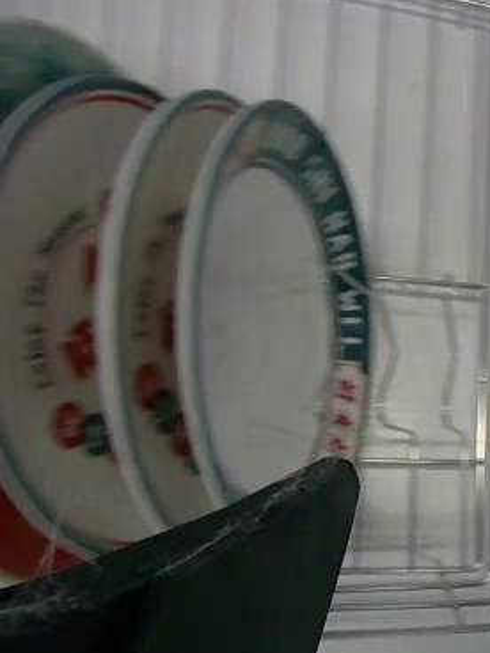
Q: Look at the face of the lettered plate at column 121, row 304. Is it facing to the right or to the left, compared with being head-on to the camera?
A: Right.
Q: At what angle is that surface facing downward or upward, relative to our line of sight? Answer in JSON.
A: {"direction": "up", "degrees": 3}
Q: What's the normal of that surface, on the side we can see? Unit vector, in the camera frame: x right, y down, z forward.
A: x=0.91, y=-0.01, z=-0.41
